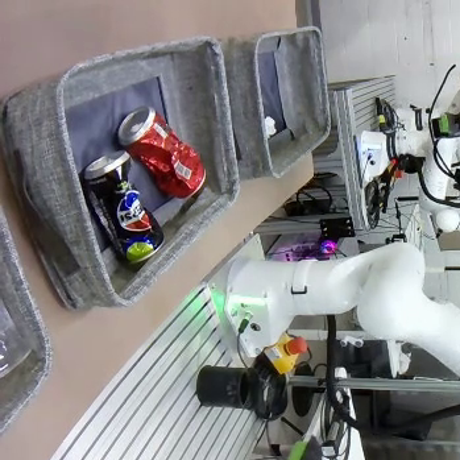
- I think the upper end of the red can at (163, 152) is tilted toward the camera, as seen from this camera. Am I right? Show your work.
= Ends: upper (128, 115); lower (198, 190)
Axis, lower to upper (right, down, forward): [-0.47, -0.45, -0.76]
Result: Yes
